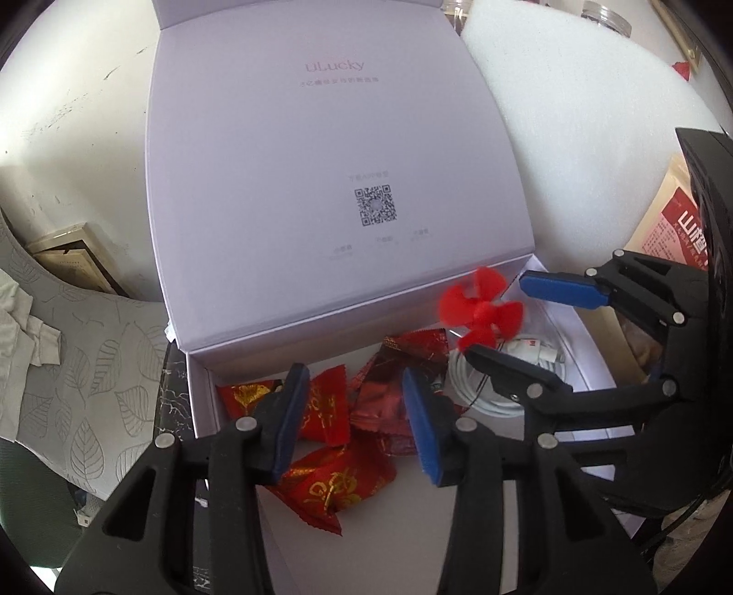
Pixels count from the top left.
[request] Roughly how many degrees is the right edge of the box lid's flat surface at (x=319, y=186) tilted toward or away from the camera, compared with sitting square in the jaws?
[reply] Away by 13°.
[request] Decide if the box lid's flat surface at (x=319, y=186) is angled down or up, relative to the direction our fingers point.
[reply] Up.
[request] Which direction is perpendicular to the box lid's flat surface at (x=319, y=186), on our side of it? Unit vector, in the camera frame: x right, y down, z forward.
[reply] (0.27, 0.08, -0.96)
